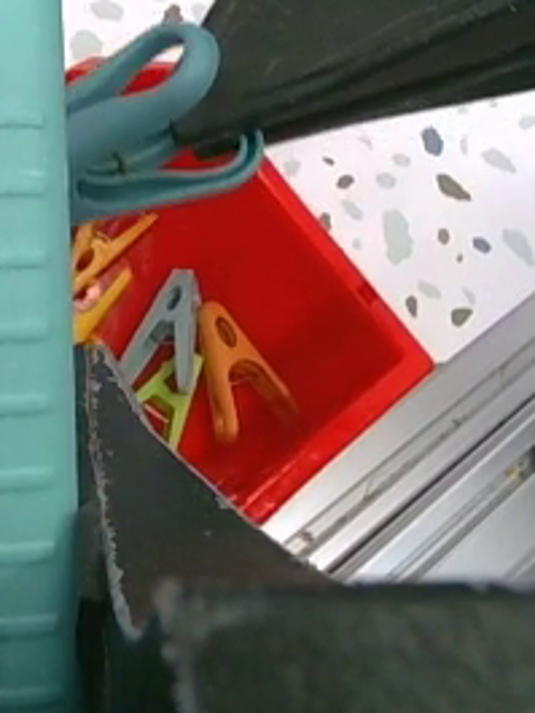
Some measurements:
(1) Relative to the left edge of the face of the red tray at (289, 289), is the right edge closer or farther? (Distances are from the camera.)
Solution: closer
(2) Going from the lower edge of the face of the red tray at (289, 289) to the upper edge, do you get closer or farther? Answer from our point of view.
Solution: closer
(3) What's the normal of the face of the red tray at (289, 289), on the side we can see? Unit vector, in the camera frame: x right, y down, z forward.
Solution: x=-0.65, y=0.50, z=-0.57
